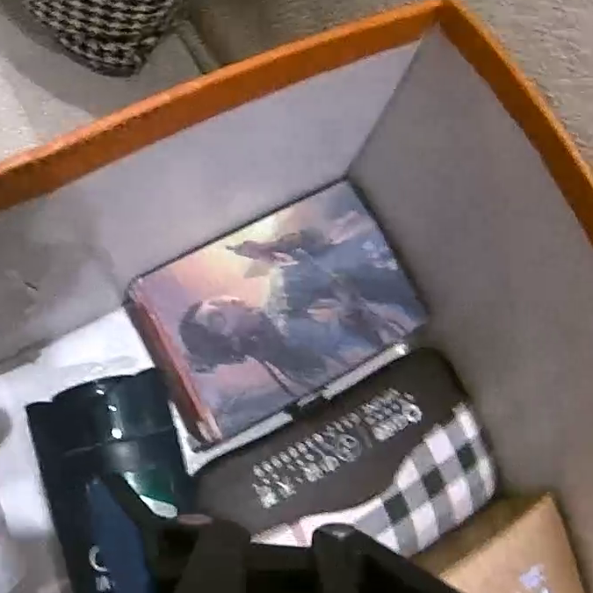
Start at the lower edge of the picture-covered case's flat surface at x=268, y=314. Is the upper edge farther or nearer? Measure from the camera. Farther.
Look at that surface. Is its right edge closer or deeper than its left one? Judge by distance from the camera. Deeper.
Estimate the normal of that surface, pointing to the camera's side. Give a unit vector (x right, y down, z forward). [0.28, -0.31, -0.91]
